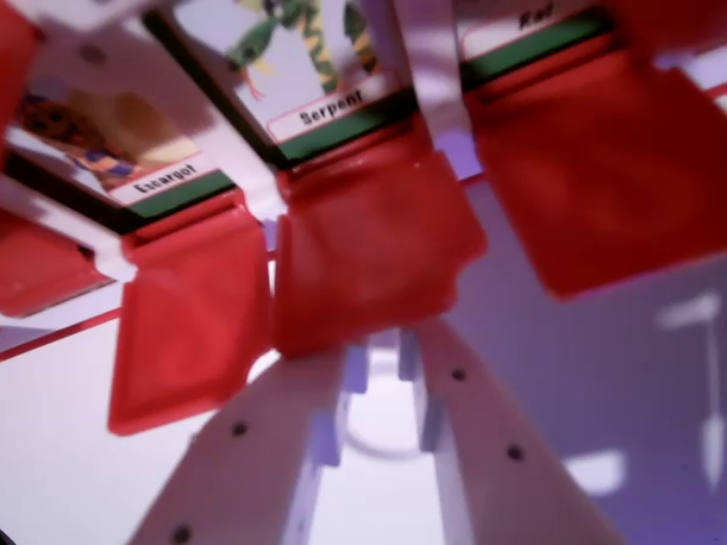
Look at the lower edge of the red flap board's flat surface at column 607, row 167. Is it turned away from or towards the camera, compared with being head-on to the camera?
Towards the camera
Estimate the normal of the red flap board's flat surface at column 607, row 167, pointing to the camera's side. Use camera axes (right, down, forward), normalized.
[-0.30, -0.46, -0.84]
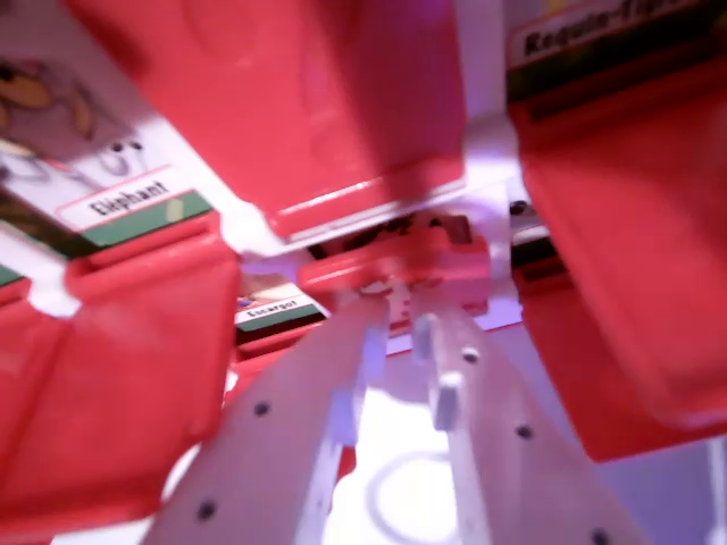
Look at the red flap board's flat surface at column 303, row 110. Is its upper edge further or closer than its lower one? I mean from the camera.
Closer
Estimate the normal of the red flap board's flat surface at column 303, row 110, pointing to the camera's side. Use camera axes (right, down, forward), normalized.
[0.14, 0.82, -0.55]
